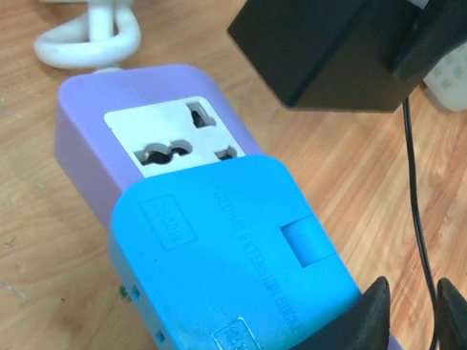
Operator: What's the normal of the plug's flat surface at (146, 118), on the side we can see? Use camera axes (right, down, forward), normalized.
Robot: [0.33, -0.50, -0.80]
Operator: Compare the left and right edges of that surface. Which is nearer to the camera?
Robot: the left edge
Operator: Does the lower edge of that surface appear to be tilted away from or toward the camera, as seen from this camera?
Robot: toward the camera
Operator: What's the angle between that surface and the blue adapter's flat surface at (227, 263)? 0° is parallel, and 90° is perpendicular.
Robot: 2 degrees
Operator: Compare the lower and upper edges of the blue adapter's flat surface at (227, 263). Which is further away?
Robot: the upper edge
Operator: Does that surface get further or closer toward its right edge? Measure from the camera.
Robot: further
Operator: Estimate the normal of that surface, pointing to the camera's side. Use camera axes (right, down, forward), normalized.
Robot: [0.32, -0.53, -0.79]
